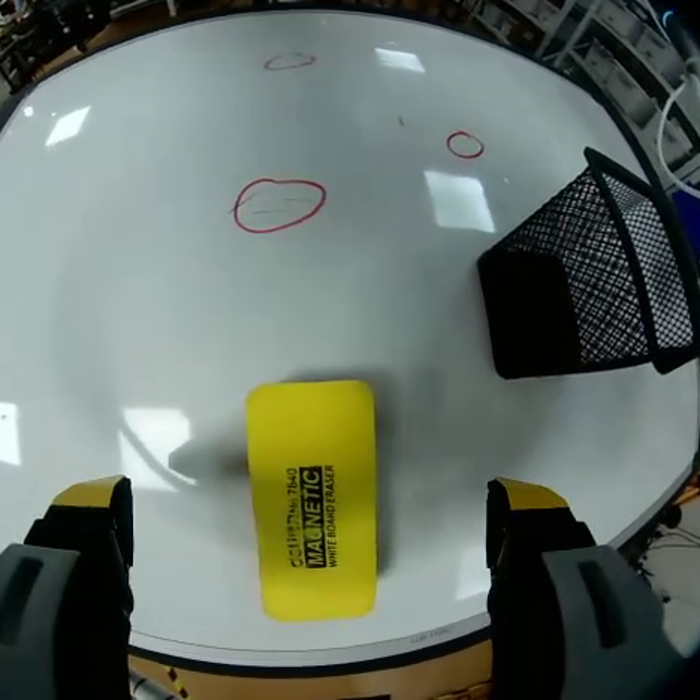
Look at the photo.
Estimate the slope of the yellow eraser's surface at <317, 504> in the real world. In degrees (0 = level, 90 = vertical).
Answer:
3 degrees
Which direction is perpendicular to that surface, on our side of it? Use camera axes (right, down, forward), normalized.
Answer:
(0.11, -0.17, -0.98)
